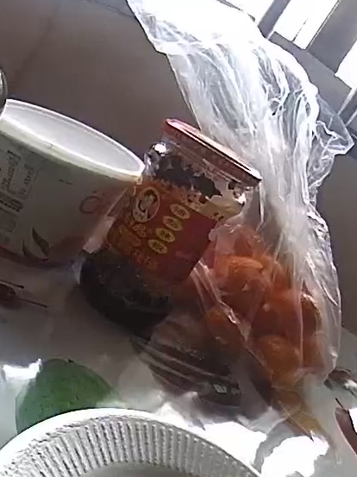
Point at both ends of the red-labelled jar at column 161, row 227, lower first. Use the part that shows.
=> column 106, row 318 and column 215, row 139
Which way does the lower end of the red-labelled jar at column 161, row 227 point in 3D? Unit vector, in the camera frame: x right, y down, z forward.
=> x=-0.52, y=0.81, z=0.27
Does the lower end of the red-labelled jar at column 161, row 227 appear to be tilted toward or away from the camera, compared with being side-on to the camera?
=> Away from the camera
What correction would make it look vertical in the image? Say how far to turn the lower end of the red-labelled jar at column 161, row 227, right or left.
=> Turn it 31° right
